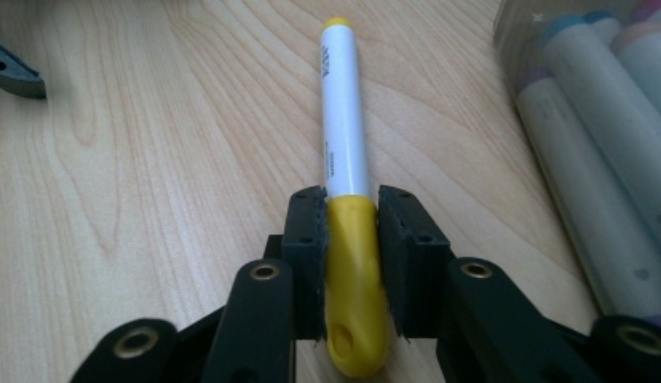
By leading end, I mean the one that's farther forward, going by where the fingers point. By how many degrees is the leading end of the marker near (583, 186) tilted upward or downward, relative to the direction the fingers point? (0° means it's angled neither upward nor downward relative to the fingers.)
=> 43 degrees upward
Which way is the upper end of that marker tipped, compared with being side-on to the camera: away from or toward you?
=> away from me
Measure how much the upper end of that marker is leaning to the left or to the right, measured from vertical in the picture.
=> 26 degrees to the left
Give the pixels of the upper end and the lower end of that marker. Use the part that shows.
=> (529, 73) and (648, 320)
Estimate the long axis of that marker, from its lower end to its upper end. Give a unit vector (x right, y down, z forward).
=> x=-0.06, y=-0.87, z=0.48
